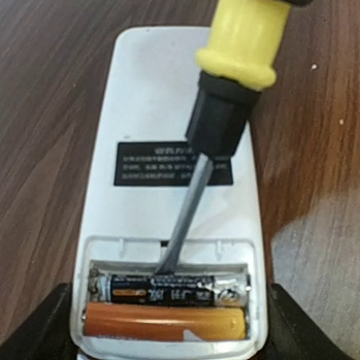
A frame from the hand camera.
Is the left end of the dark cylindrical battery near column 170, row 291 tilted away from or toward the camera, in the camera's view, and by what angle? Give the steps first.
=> Ends: left column 91, row 285; right column 249, row 291
Axis, right to left (right, down, forward): (-1.00, -0.04, -0.02)
Result: 0 deg
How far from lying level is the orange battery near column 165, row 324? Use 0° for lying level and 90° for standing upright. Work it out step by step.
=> Ends: left column 84, row 317; right column 246, row 324
Axis, right to left (right, down, forward): (-1.00, -0.05, -0.07)
Up: (-0.36, -0.42, -0.83)
Result: 26 deg
